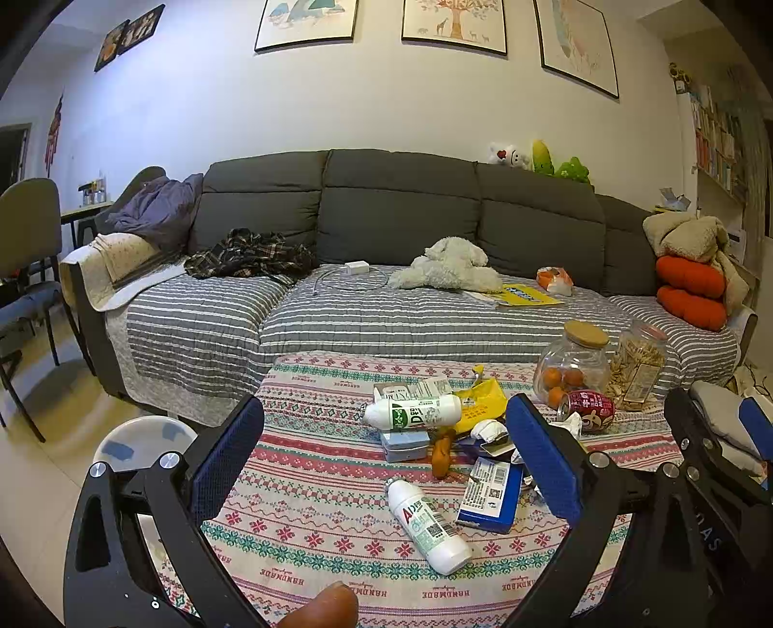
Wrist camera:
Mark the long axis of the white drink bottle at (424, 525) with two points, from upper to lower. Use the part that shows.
(390, 479) and (460, 568)

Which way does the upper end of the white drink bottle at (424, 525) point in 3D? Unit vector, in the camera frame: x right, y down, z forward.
x=-0.47, y=-0.32, z=0.82

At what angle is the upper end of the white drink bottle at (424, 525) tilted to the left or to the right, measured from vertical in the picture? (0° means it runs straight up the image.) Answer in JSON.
{"direction": "left", "degrees": 38}

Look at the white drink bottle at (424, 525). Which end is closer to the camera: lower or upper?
Lower

